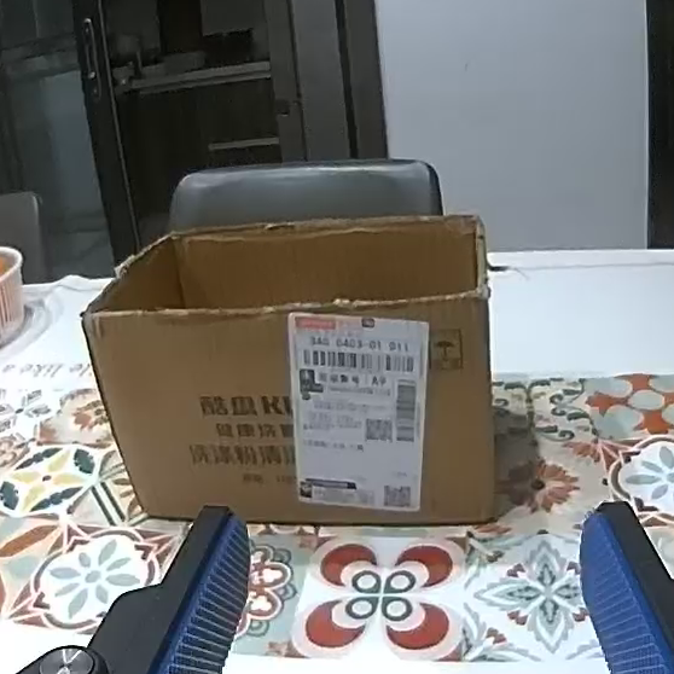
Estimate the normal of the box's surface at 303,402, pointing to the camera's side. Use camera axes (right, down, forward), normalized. [-0.17, 0.46, -0.87]
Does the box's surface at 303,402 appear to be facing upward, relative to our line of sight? No.
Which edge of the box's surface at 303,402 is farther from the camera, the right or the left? The left edge.
